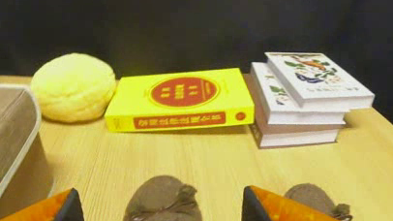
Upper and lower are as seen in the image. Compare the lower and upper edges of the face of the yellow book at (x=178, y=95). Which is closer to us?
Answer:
lower
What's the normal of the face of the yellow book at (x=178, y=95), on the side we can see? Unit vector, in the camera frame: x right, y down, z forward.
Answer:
(-0.06, -0.82, -0.57)
